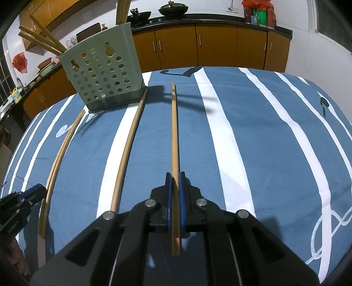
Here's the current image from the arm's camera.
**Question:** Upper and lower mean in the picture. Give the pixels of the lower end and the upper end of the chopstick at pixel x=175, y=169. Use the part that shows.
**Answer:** x=176, y=255 and x=174, y=82

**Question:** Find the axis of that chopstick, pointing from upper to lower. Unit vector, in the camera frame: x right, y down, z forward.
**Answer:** [0.02, 0.77, -0.63]

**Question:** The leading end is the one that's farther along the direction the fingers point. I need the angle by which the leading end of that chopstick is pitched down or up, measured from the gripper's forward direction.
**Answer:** 36° up

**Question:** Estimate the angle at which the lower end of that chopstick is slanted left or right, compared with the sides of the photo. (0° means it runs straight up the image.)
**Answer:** 1° right

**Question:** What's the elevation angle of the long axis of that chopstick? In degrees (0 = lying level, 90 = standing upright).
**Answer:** 1°

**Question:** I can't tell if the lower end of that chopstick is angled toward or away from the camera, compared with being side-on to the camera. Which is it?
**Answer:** Toward

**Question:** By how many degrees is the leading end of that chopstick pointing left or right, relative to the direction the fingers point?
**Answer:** 1° left

